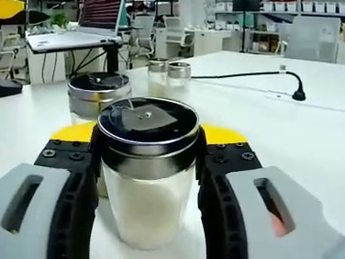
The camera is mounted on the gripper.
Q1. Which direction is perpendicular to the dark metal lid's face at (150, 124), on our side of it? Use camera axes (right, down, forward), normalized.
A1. (0.03, -0.79, -0.61)

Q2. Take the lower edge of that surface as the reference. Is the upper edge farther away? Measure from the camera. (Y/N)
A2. Y

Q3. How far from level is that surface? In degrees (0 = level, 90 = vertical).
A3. 6 degrees

